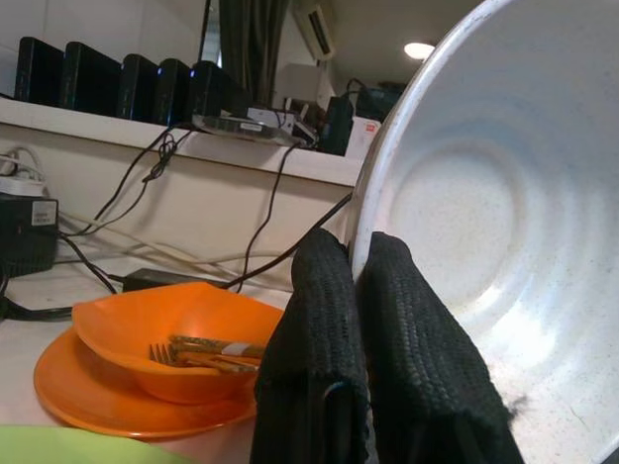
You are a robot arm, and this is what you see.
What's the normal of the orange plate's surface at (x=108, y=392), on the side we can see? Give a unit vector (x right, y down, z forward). (0.21, -0.95, -0.21)
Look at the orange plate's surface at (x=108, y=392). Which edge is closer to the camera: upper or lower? Lower.
